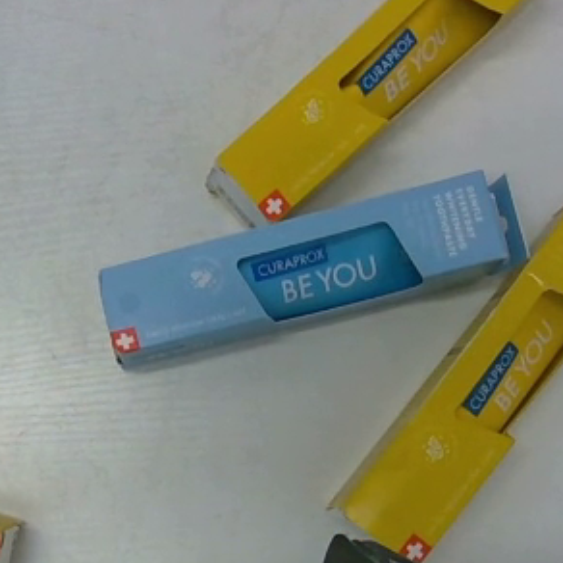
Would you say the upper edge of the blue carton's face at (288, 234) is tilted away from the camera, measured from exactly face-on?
Yes
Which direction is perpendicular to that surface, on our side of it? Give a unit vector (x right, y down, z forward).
[0.13, -0.23, -0.97]
